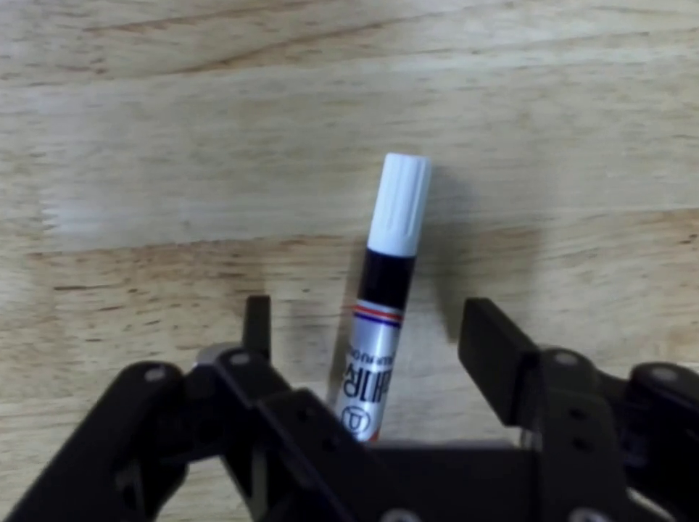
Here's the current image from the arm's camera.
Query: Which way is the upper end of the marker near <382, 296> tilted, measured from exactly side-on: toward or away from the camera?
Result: Toward the camera.
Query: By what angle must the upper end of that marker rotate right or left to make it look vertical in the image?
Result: Turn it 11 deg left.
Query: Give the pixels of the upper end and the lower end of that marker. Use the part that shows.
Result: <409, 155> and <355, 439>
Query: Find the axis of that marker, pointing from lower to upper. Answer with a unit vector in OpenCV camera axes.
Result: (0.16, -0.96, -0.21)
